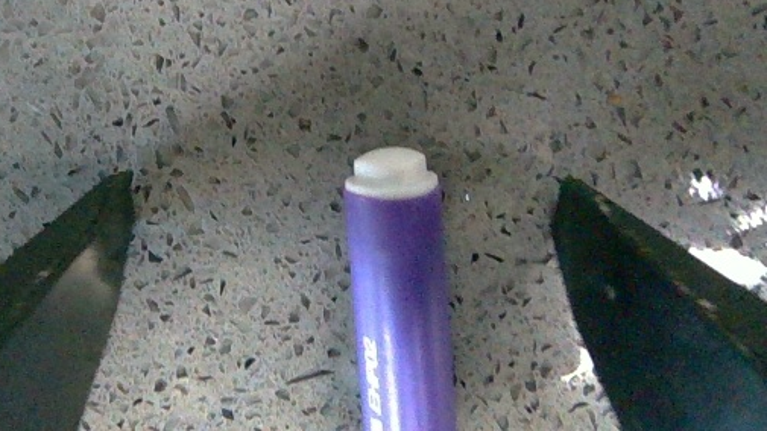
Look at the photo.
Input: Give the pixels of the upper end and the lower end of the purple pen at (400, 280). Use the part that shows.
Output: (390, 148) and (411, 430)
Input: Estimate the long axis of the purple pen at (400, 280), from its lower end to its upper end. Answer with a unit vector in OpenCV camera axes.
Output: [-0.06, -0.95, -0.29]
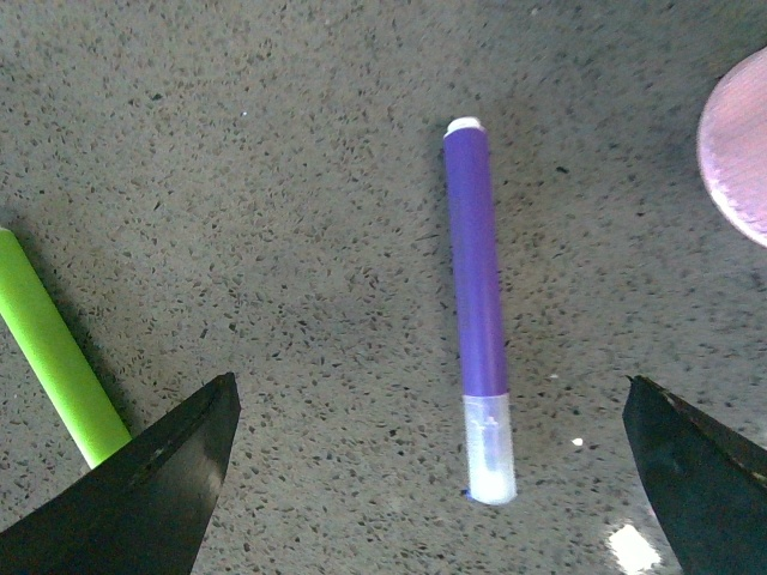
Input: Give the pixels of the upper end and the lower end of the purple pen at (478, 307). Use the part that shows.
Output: (462, 117) and (494, 503)
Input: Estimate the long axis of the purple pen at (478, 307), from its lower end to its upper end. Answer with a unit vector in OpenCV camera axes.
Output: [-0.06, -0.99, 0.11]
